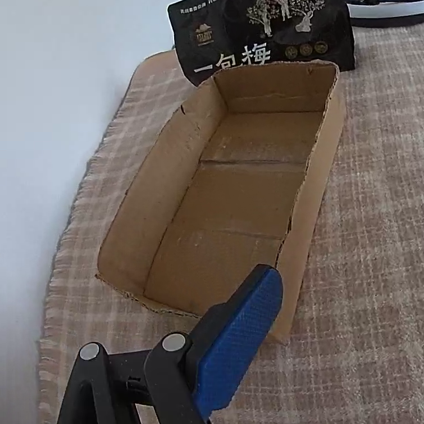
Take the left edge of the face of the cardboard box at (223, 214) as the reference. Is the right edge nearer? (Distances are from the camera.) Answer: Yes.
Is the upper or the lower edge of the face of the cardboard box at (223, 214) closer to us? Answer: The lower edge.
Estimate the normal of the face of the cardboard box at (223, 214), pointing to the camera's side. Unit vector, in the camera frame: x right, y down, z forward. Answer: x=-0.47, y=-0.56, z=-0.68
